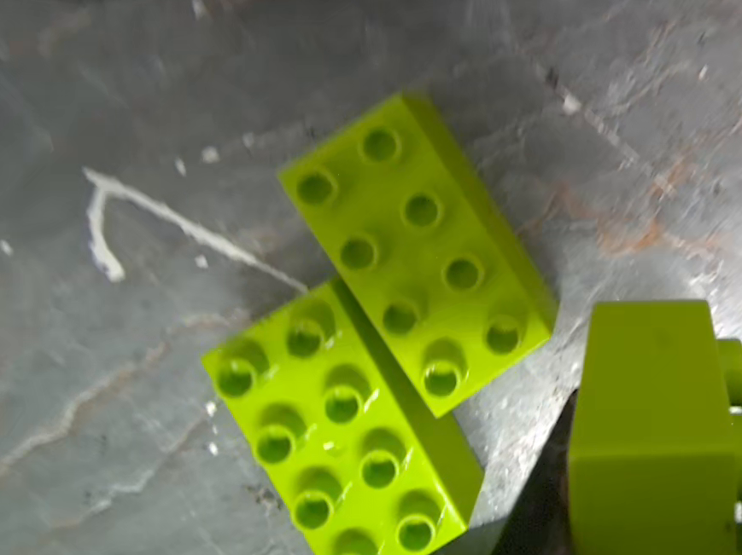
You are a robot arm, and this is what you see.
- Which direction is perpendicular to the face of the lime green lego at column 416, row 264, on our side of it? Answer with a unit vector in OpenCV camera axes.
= (-0.34, 0.27, -0.90)
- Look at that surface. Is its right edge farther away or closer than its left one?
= closer
